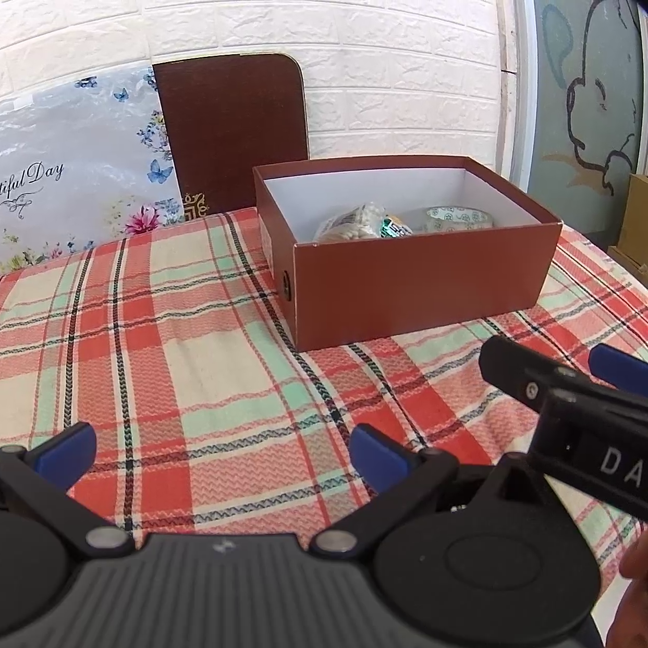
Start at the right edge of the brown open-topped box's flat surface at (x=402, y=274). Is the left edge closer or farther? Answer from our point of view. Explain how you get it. Normal (right, down, forward): (0.27, 0.67, -0.69)
Result: closer
